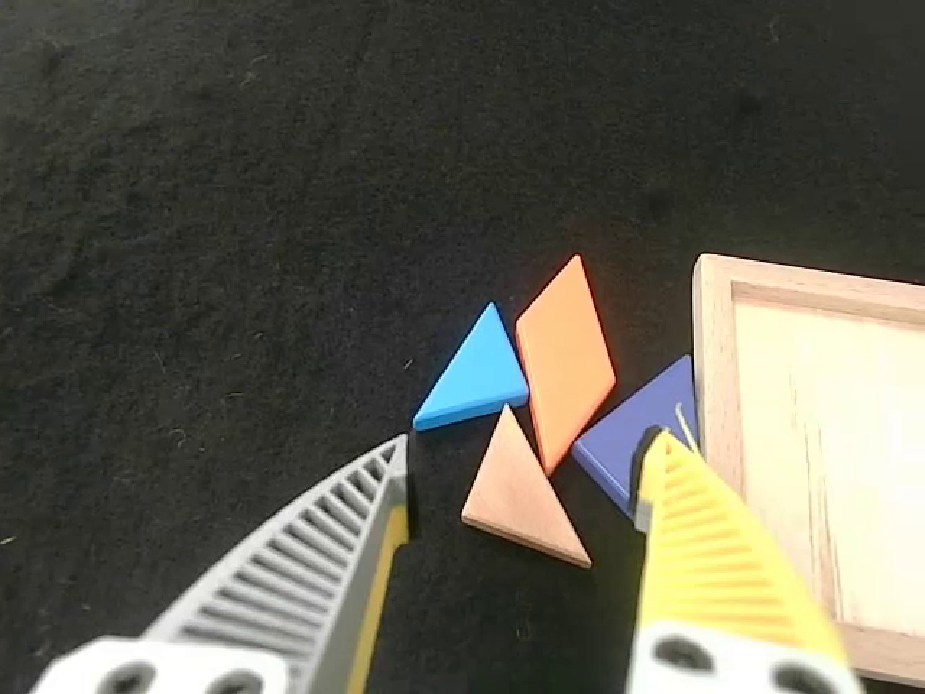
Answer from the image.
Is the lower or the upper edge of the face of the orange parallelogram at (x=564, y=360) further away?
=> The upper edge
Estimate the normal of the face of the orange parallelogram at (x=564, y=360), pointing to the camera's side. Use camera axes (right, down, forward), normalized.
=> x=0.03, y=-0.48, z=-0.88
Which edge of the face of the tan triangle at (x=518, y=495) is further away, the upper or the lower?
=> The upper edge
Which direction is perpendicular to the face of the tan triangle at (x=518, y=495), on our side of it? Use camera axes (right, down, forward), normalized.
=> x=0.05, y=-0.44, z=-0.89
